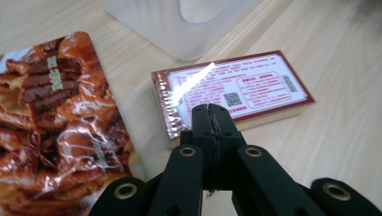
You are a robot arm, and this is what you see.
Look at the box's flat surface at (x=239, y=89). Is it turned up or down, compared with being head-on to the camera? Up
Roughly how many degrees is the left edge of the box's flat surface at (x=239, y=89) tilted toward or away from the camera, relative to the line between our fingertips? 5° toward
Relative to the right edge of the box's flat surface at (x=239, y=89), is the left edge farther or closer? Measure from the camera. Closer
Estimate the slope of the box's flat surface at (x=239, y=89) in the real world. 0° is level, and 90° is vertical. 2°
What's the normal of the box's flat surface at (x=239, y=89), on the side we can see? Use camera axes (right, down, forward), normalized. (0.09, -0.45, -0.89)
